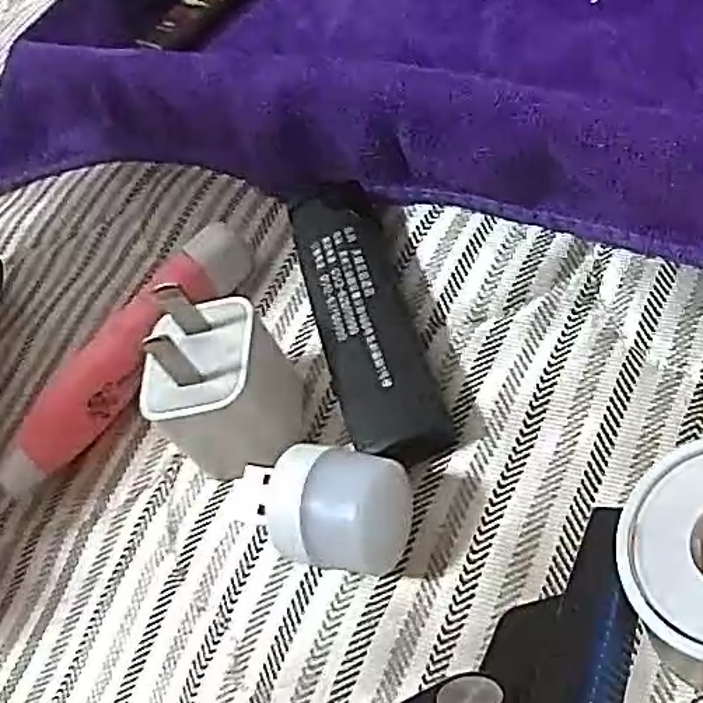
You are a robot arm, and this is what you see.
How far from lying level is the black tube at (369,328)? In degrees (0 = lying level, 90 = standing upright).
2°

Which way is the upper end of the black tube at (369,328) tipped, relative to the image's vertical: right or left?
left

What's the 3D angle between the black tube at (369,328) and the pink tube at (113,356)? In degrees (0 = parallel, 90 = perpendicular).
60°

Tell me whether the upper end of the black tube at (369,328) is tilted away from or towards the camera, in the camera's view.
away from the camera

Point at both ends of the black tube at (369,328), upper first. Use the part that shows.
(329,185) and (416,469)

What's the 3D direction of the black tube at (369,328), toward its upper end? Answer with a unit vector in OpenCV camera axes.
x=-0.22, y=-0.74, z=0.63

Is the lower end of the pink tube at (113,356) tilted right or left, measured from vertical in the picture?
left

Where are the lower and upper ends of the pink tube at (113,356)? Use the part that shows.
(12,499) and (226,220)

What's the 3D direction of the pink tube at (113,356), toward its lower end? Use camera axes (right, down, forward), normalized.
x=-0.64, y=0.76, z=-0.13

